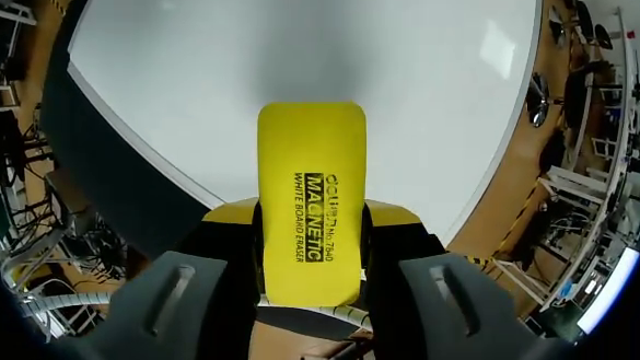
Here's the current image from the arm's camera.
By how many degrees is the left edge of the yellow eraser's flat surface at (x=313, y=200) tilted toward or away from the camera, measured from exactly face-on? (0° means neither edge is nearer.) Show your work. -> Normal (right, down, forward): (0.07, 0.10, -0.99)
Result: toward by 3°
